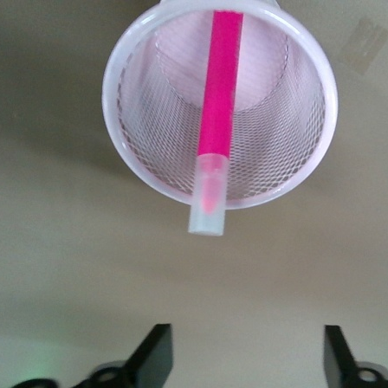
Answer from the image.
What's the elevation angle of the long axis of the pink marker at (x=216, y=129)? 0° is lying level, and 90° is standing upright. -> 47 degrees
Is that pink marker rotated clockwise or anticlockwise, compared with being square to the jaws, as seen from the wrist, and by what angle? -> 6 degrees clockwise
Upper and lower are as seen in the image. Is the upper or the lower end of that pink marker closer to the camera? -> Lower
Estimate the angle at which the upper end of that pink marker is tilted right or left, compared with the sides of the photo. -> 6 degrees right
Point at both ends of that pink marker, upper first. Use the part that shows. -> (x=229, y=11) and (x=205, y=234)
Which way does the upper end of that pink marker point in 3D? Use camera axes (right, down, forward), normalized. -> x=0.11, y=-0.99, z=0.12
